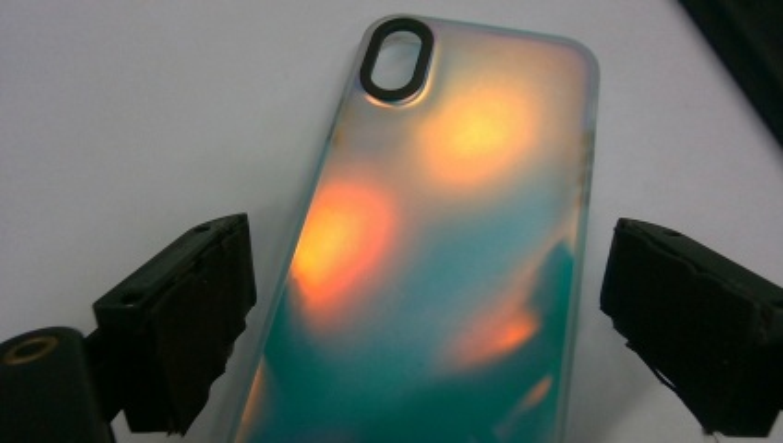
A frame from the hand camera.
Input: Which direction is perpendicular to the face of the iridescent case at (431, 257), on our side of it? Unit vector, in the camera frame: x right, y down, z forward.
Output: (-0.01, -0.31, -0.95)
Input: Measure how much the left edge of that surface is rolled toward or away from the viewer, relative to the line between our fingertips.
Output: away from the viewer by 1 deg
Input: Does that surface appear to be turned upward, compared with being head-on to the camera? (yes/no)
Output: yes
